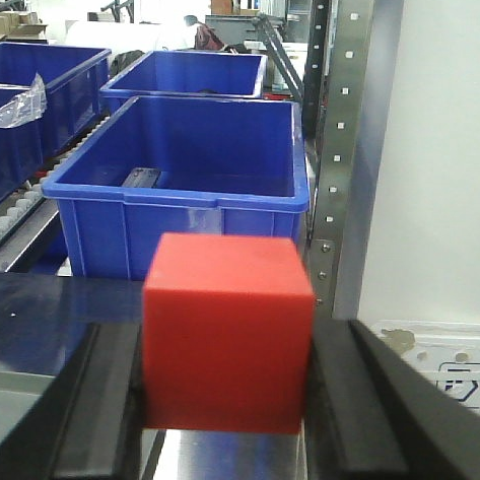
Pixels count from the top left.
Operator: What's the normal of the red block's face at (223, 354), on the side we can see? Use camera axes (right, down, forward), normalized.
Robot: x=0.10, y=0.43, z=-0.90
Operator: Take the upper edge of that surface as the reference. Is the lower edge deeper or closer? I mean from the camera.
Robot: Deeper.
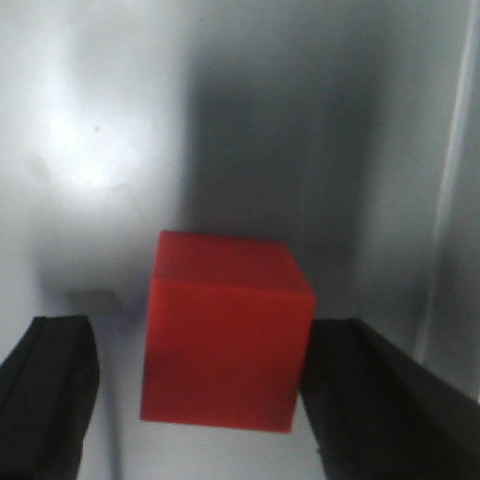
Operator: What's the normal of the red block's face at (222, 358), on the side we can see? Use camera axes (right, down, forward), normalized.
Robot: x=0.07, y=0.28, z=-0.96
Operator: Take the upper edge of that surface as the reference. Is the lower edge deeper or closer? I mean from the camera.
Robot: Deeper.
